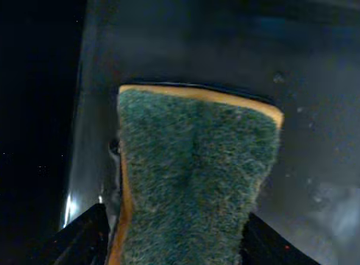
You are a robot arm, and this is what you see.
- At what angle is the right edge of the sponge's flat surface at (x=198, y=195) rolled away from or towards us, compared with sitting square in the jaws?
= 3° towards us
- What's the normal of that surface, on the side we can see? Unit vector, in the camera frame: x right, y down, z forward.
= x=0.00, y=-0.03, z=-1.00
